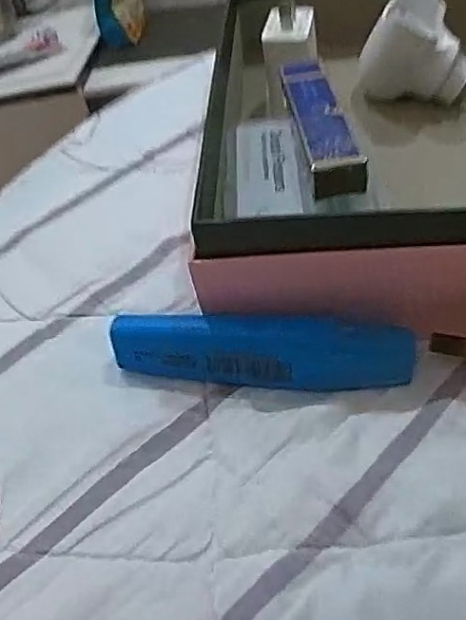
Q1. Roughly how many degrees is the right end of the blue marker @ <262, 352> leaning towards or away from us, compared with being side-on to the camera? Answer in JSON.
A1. {"direction": "towards", "degrees": 8}

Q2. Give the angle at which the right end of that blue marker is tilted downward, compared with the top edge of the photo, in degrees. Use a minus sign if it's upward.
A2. 3

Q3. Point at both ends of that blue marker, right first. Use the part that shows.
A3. <415, 359> and <109, 343>

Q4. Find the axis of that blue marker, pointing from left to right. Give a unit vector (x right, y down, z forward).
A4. [0.98, 0.04, -0.18]

